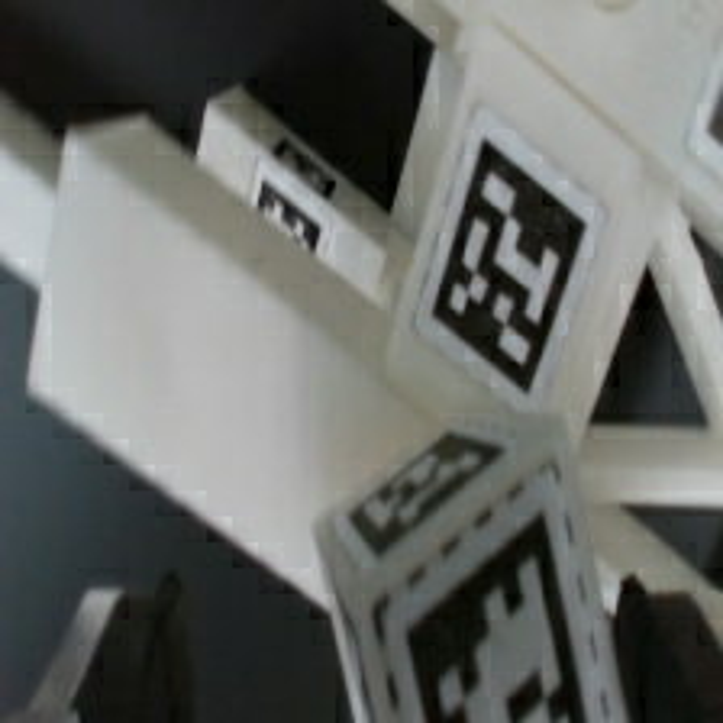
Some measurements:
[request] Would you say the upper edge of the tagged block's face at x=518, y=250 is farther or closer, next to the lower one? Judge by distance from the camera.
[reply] closer
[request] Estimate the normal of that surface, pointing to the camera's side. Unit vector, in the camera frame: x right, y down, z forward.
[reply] (-0.06, 0.28, -0.96)
